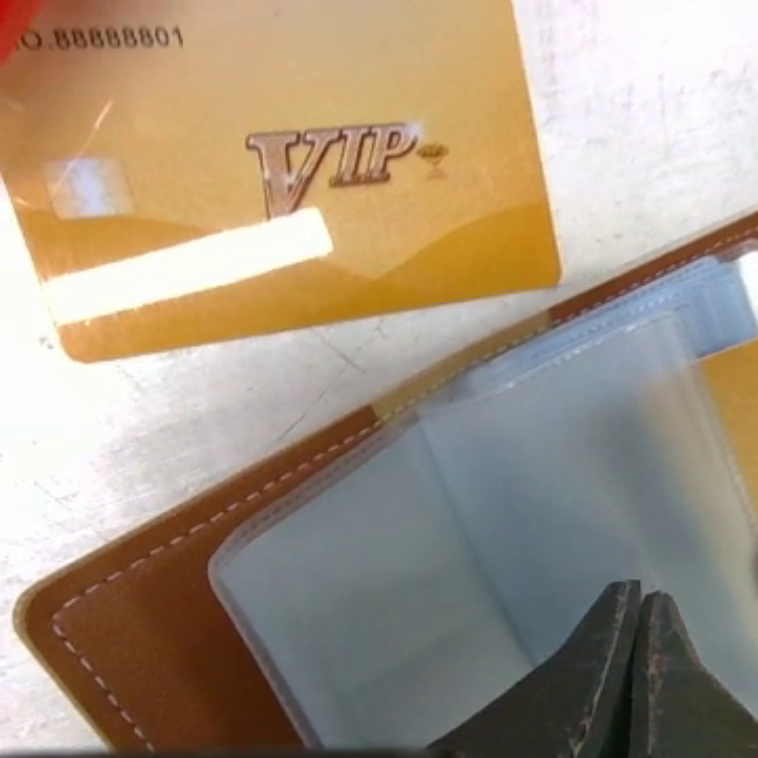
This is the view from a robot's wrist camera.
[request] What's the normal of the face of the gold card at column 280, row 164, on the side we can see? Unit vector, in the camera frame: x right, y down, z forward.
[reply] (0.12, 0.02, -0.99)
